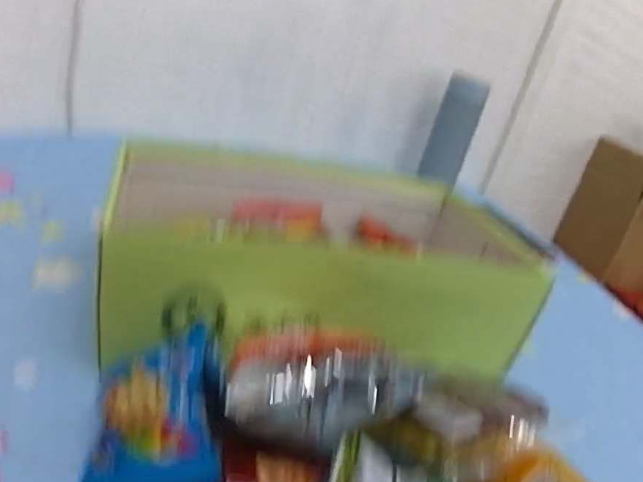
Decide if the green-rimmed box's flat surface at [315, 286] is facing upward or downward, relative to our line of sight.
down
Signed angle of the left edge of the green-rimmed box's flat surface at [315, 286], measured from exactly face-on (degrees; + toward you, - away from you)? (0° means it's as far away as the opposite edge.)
17
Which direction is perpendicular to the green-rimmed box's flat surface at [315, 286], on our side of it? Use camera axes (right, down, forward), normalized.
(0.26, 0.44, -0.86)
